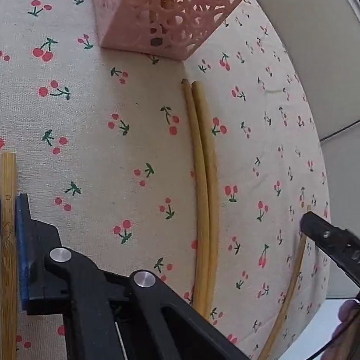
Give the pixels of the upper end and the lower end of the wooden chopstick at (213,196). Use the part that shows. (195,81) and (206,311)
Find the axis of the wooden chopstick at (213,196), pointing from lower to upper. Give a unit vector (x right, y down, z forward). [-0.10, -0.99, 0.10]
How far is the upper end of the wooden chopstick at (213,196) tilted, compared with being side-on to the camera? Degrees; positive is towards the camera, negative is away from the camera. -2
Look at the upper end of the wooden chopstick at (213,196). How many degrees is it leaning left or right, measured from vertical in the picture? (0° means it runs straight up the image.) 3° left
